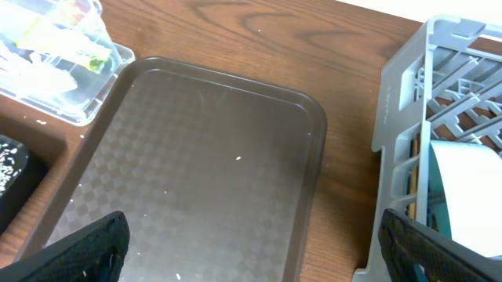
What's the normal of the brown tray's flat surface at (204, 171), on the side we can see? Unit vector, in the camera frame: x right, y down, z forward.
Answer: x=0.04, y=-0.37, z=-0.93
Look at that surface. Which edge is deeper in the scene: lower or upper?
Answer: Upper
